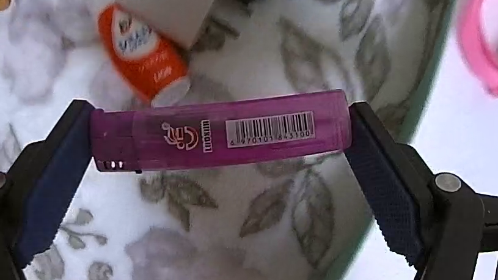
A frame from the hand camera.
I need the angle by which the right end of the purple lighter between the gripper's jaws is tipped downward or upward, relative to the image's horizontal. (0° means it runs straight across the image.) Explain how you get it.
Ends: right x=349, y=115; left x=86, y=145
Result: 6 deg up
